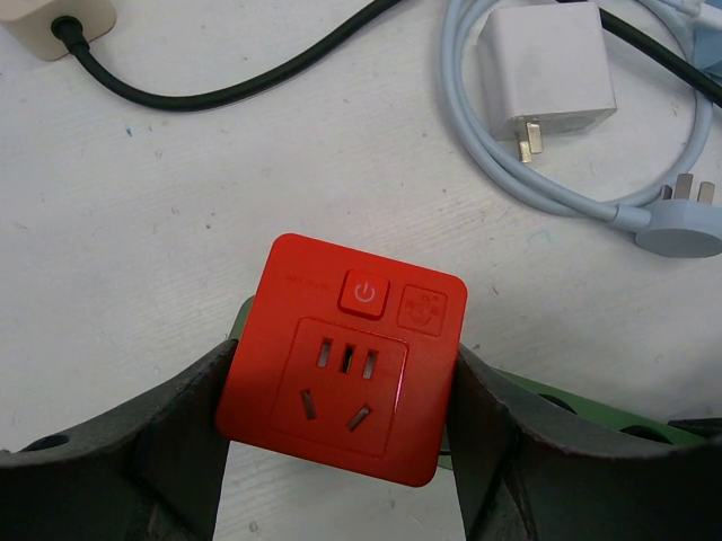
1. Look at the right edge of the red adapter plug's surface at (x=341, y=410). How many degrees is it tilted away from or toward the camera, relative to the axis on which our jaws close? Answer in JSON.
{"direction": "away", "degrees": 2}
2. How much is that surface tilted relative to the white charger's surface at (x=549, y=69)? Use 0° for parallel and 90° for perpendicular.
13°
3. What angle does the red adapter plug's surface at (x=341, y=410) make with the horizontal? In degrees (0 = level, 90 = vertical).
11°
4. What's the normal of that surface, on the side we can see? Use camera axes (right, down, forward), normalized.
[0.04, -0.31, -0.95]
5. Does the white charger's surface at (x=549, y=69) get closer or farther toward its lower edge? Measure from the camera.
closer
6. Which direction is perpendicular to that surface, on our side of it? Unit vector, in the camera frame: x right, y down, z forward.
[0.02, -0.09, -1.00]
